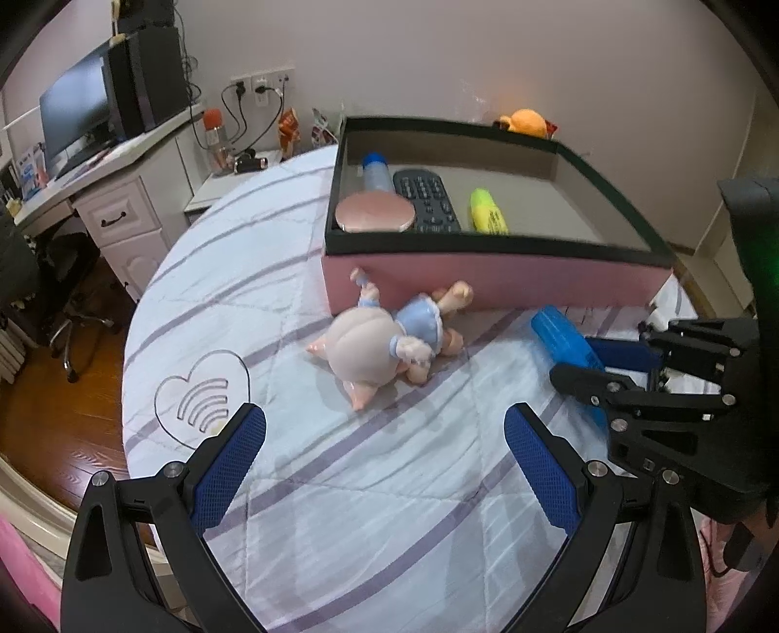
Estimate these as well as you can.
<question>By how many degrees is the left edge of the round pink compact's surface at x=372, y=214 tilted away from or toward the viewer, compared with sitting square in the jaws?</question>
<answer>0°</answer>
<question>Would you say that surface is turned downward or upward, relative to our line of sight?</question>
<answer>up</answer>
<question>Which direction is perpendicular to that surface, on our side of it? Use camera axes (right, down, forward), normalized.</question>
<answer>[0.03, -0.58, -0.81]</answer>
